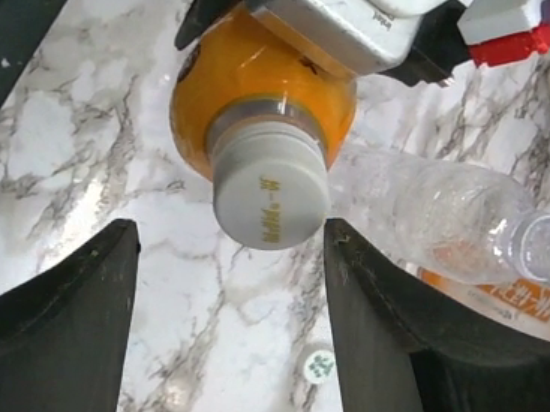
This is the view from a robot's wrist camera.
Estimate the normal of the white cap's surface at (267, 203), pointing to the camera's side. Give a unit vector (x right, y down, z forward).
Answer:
[0.05, 0.65, -0.76]
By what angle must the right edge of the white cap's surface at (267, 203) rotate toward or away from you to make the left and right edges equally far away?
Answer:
Turn it 3° toward me
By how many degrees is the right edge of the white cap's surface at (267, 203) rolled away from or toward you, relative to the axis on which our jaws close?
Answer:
1° away from me
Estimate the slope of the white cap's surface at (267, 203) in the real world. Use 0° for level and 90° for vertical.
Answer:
32°
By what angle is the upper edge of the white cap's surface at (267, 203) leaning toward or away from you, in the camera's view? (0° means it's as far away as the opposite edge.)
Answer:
40° toward me
